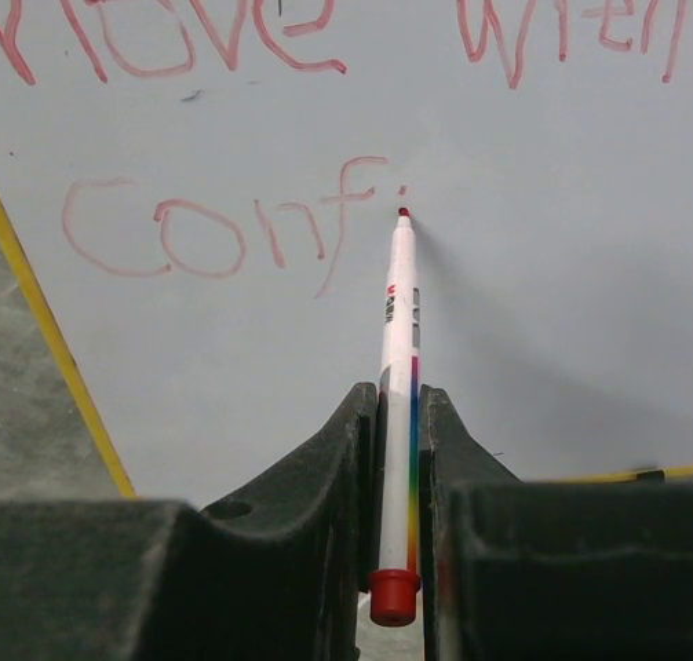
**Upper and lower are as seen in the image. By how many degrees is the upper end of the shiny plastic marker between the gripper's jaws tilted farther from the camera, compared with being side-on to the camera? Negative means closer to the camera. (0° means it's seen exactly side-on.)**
50

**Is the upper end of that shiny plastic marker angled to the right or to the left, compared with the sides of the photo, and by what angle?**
to the right by 1 degree

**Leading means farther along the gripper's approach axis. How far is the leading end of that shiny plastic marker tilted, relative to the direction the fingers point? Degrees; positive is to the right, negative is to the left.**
-2

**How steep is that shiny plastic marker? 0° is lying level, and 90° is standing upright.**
35 degrees

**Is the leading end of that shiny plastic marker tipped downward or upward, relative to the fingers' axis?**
downward

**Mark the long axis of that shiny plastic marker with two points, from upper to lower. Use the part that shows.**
x=403, y=208 and x=397, y=625

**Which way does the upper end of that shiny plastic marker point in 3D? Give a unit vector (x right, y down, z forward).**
(0.08, -0.62, 0.78)

